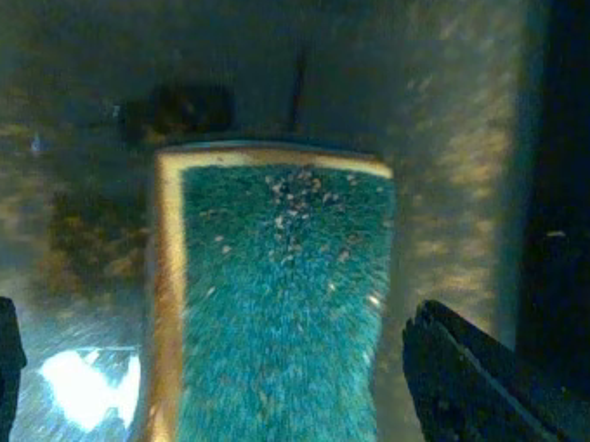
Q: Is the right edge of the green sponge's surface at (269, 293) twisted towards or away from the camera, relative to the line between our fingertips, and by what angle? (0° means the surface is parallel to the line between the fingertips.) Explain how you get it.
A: Normal (right, down, forward): [0.22, 0.15, -0.96]
Line between the fingertips: [0.99, 0.00, 0.14]
Result: away by 5 degrees
